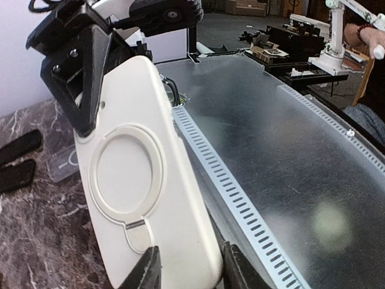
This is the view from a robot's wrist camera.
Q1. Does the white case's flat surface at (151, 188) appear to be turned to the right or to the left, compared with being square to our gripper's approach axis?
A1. to the left

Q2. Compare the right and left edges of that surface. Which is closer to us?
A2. the right edge

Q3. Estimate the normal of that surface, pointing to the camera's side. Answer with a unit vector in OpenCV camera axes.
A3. x=-0.36, y=-0.20, z=-0.91

